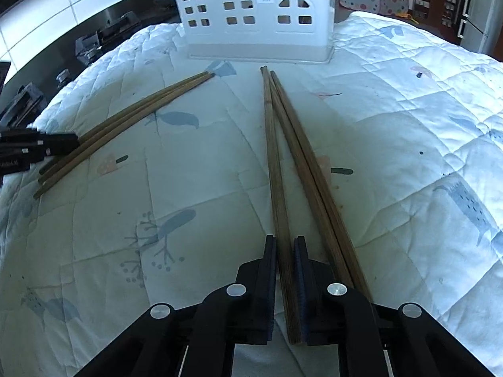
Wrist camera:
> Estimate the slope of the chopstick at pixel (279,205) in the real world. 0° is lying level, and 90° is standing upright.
1 deg.
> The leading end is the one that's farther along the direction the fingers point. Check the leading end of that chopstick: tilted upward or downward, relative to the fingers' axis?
Up.
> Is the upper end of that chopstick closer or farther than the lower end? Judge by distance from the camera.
Farther.
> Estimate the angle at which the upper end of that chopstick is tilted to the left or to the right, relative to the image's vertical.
Left by 6 deg.
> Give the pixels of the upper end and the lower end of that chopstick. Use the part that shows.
(264,66) and (295,343)
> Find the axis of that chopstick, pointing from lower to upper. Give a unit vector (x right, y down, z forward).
(-0.03, -0.80, 0.60)
